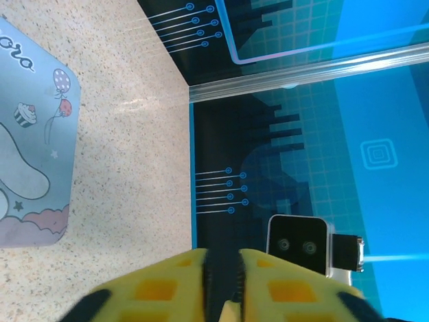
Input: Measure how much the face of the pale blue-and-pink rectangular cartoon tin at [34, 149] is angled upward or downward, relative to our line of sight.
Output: Up by 10 deg.
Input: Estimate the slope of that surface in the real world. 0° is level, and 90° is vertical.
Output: 1 deg.
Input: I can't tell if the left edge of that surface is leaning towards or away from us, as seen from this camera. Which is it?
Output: Towards.
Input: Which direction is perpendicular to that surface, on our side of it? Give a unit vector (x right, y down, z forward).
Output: [0.97, -0.11, -0.23]
